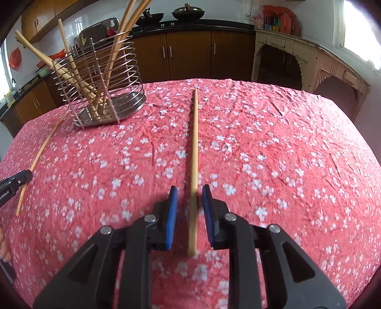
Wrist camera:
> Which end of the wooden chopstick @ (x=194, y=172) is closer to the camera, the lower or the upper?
the lower end
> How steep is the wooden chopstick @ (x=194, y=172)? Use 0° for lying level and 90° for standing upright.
0°
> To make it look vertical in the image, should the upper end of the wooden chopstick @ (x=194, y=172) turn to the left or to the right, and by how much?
turn it to the left by 1°
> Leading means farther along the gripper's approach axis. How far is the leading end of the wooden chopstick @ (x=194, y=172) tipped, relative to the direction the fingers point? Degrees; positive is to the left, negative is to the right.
-3
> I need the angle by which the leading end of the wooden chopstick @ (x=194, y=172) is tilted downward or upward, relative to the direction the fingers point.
upward by 35°
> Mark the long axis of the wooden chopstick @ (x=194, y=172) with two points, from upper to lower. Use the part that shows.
(x=196, y=88) and (x=191, y=255)
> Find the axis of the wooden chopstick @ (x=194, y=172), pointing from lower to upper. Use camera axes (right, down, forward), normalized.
x=0.04, y=-0.77, z=0.64
